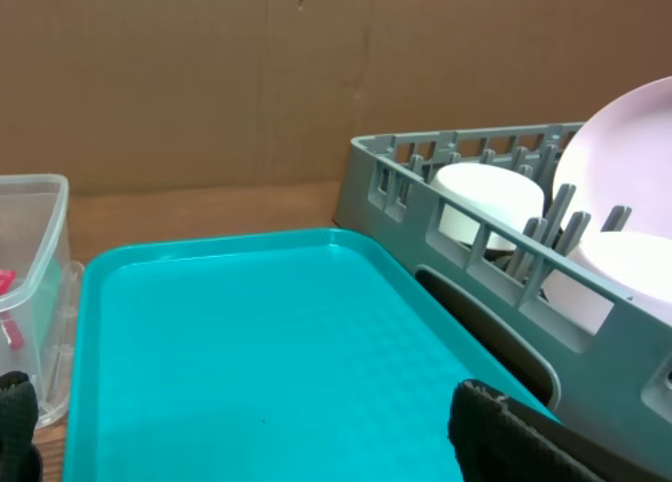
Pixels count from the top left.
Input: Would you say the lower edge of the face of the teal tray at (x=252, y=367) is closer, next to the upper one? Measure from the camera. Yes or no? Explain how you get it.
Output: Normal (right, down, forward): [0.14, -0.86, -0.49]
Result: Yes.
